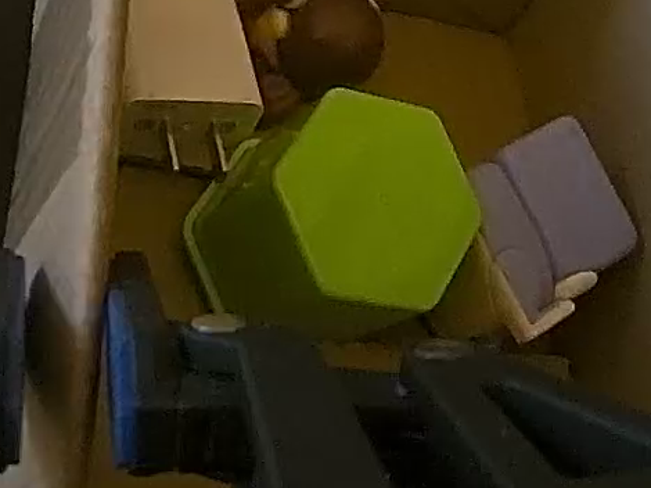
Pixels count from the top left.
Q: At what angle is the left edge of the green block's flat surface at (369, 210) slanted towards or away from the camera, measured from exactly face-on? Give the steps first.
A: Normal (right, down, forward): (0.42, -0.23, -0.88)
Result: 28° towards
